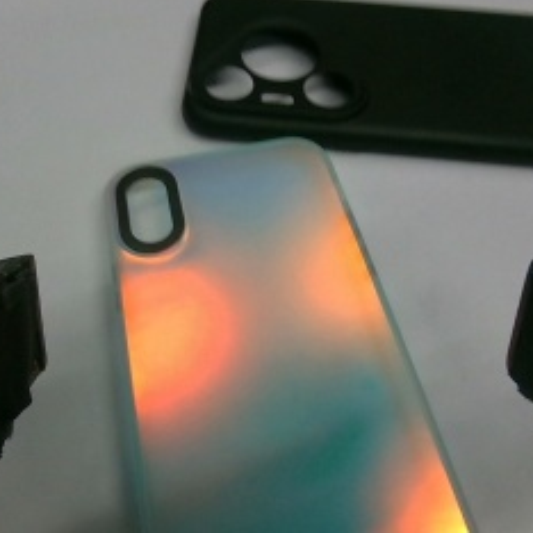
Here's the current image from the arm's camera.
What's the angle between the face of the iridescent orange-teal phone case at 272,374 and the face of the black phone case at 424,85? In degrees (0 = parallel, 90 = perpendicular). 0 degrees.
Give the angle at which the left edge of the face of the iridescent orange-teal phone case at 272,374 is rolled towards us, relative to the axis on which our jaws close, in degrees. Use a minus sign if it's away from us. 1
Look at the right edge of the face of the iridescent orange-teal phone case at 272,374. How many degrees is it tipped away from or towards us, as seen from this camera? 6 degrees away.
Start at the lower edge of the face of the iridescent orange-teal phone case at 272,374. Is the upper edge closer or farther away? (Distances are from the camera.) Farther away.
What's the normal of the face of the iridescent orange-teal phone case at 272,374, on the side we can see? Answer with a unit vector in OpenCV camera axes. (0.08, -0.46, -0.88)
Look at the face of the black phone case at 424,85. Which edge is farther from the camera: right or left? Right.
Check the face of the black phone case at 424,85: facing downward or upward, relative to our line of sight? Up.
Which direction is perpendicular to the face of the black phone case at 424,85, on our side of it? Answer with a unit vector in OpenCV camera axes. (0.09, -0.46, -0.88)
